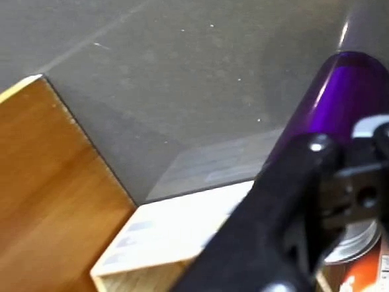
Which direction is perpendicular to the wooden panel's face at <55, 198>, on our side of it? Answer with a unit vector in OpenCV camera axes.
x=0.81, y=-0.18, z=-0.56
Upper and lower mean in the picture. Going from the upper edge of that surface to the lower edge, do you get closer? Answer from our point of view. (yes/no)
yes
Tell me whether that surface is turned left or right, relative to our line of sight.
right
